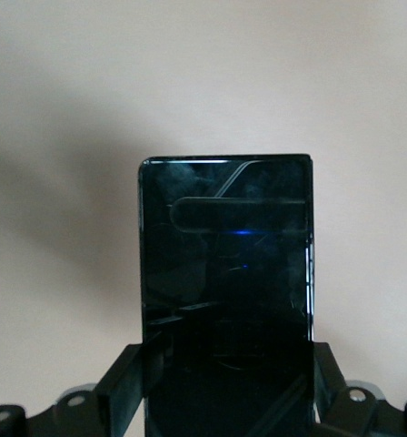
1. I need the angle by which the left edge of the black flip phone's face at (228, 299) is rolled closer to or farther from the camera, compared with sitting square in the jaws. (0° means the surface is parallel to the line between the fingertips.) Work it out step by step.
Normal (right, down, forward): x=-0.17, y=0.02, z=-0.98
Line between the fingertips: x=0.99, y=-0.02, z=-0.14
Result: 2 degrees farther from the camera
